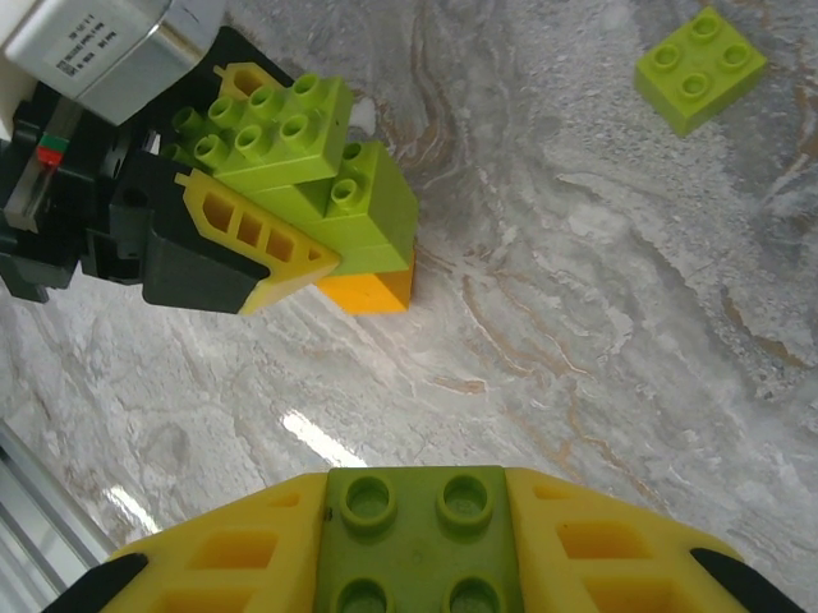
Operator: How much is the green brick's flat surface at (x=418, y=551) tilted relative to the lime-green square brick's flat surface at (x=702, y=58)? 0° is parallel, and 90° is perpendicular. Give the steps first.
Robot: Normal (right, down, forward): (-0.05, -0.57, -0.82)
Other normal: (-0.40, -0.08, -0.91)
Result: 36°
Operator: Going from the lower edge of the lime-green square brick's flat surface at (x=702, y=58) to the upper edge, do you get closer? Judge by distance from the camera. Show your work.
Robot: Normal (right, down, forward): (-0.40, -0.08, -0.91)
Result: no
